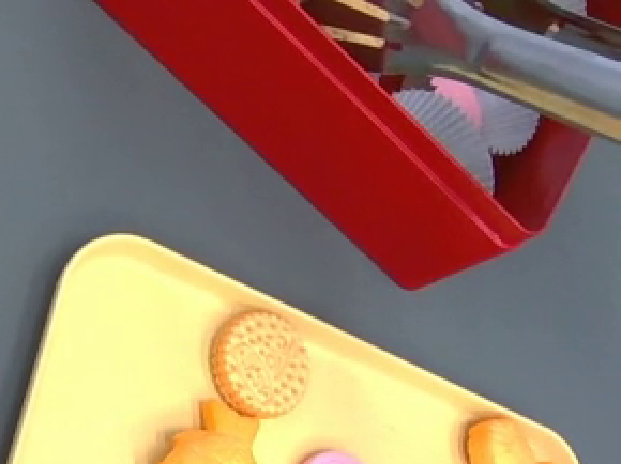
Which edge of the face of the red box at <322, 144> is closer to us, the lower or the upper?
The upper edge

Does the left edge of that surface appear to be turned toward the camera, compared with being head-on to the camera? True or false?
False

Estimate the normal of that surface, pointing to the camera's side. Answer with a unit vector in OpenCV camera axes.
(-0.39, 0.69, -0.61)

